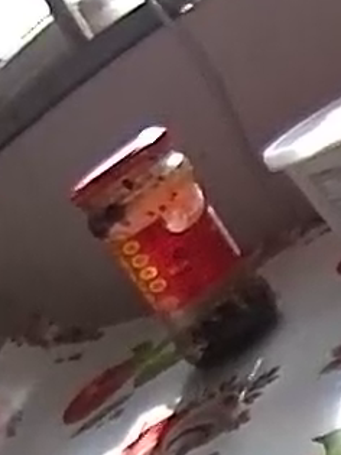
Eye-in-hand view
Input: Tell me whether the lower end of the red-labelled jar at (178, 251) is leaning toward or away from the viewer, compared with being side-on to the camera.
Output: away
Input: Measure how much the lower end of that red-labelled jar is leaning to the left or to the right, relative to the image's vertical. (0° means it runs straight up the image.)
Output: 35 degrees right
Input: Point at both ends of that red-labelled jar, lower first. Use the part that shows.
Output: (246, 349) and (111, 154)
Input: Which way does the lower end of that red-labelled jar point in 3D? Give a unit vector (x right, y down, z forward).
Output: [0.58, 0.81, 0.13]
